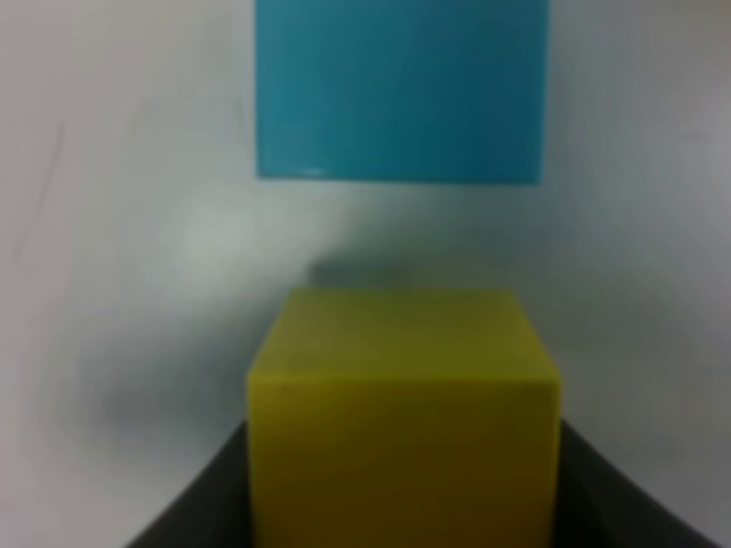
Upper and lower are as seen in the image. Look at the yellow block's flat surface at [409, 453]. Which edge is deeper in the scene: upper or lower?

the lower edge

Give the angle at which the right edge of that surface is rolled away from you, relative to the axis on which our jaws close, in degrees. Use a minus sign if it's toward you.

-4

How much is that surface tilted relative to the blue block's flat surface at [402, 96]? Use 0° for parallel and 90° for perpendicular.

9°

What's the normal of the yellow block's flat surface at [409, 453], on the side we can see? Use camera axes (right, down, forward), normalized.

x=-0.04, y=0.24, z=-0.97

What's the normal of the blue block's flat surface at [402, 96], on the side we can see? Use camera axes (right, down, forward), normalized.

x=-0.03, y=0.08, z=-1.00

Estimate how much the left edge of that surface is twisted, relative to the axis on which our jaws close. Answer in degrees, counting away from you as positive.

4

